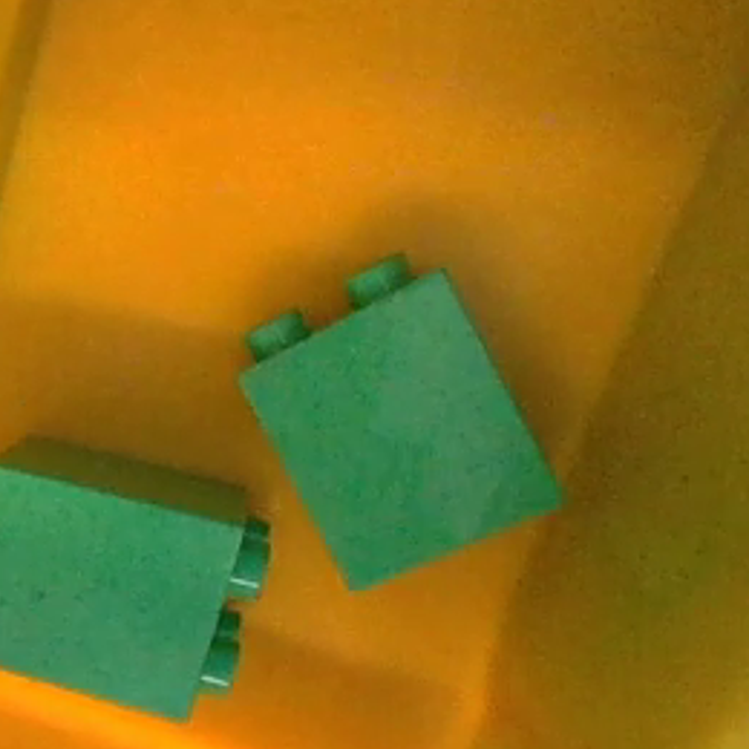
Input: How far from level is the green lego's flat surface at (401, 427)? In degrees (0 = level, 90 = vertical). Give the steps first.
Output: Normal (right, down, forward): [0.08, 0.06, -0.99]
Up: [0.06, 0.09, -0.99]
Result: 2 degrees
